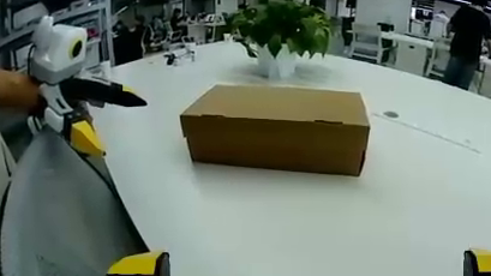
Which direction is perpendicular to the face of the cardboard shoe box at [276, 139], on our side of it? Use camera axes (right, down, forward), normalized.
x=-0.29, y=0.50, z=-0.82
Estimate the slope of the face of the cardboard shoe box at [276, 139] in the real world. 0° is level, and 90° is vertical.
88°
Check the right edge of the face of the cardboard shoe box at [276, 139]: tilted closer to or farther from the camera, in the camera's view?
closer to the camera
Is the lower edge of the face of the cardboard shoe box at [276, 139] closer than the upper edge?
no
